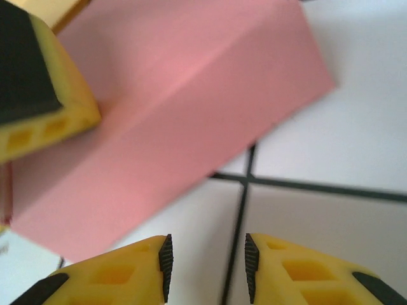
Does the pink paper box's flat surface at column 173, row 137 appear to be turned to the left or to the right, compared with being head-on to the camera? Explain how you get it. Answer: Normal (right, down, forward): (0.22, 0.57, -0.79)
Result: to the right
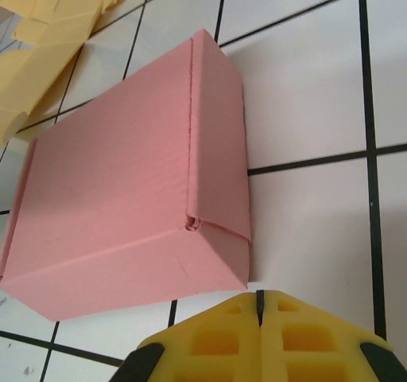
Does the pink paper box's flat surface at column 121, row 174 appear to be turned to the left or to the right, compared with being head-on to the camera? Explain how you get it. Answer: Normal (right, down, forward): (-0.62, -0.34, -0.70)
Result: to the left
